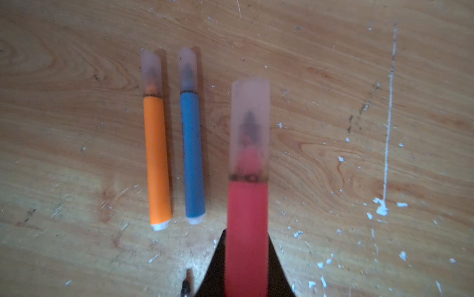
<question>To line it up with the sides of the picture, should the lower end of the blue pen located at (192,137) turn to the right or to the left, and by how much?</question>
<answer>Turn it to the left by 4 deg.</answer>
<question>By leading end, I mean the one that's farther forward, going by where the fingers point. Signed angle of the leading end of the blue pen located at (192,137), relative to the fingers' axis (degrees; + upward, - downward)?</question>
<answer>60</answer>
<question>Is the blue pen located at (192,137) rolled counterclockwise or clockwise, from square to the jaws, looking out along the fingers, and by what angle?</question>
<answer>Counterclockwise by 5 deg.</answer>
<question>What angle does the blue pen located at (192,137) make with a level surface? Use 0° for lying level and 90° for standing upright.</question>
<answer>1 deg.</answer>
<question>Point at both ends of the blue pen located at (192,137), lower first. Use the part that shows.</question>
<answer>(197,223) and (186,47)</answer>
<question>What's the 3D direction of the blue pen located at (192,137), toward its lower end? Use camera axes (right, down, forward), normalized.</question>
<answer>x=0.08, y=1.00, z=-0.02</answer>
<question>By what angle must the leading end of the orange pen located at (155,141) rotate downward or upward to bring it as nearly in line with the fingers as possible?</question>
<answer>Turn it downward by 59 deg.</answer>
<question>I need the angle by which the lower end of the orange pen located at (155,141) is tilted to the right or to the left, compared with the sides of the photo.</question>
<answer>To the right by 3 deg.</answer>
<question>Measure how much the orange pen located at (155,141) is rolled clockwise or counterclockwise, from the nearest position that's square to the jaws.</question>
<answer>Counterclockwise by 6 deg.</answer>
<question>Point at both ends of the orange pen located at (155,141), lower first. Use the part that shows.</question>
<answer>(160,230) and (150,50)</answer>
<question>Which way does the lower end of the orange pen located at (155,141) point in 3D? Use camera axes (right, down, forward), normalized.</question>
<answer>x=0.09, y=0.99, z=-0.04</answer>
